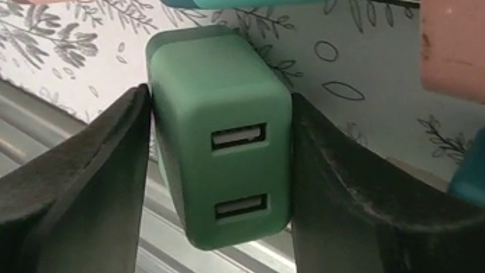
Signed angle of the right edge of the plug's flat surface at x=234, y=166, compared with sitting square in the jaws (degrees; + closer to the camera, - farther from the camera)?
-13
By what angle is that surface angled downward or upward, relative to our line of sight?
down by 33°
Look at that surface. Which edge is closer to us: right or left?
left
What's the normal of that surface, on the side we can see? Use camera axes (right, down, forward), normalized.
(0.25, 0.49, -0.84)
